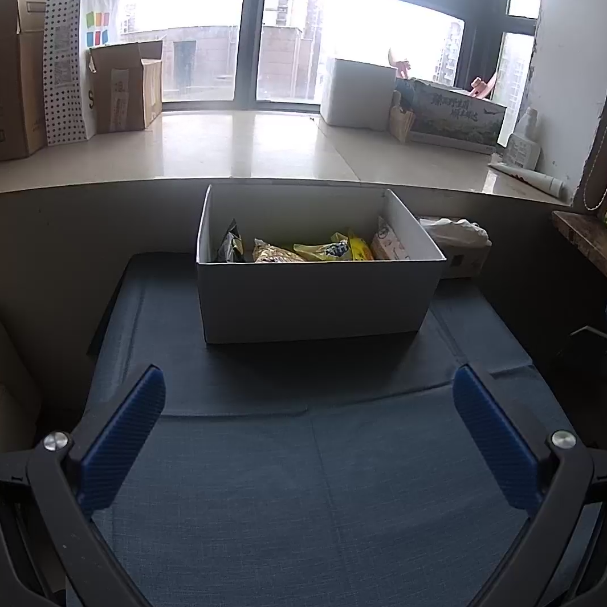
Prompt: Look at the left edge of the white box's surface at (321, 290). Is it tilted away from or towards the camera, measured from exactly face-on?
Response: Towards.

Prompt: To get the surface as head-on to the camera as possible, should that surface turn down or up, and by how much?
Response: Turn it up by 40°.

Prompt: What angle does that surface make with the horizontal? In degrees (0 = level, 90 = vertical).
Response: 89°.

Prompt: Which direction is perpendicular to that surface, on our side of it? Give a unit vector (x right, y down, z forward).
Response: [0.17, 0.66, -0.73]

